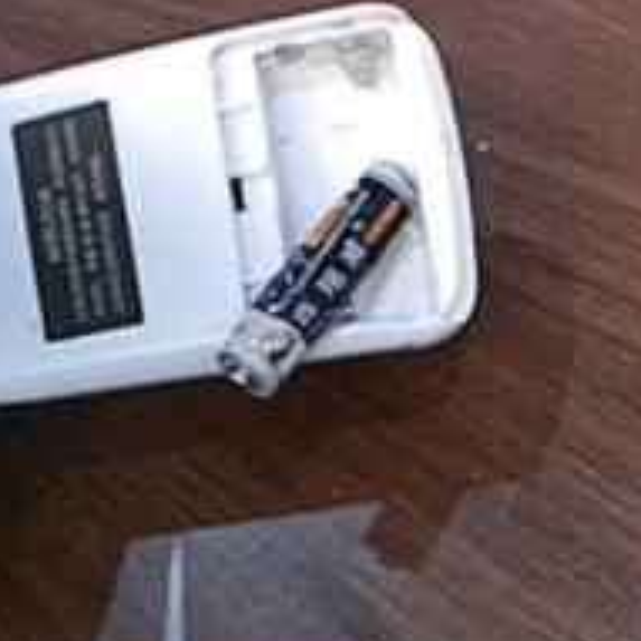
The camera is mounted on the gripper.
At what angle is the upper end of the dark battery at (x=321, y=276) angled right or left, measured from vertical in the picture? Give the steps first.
Ends: upper (x=406, y=171); lower (x=235, y=382)
Result: 39° right
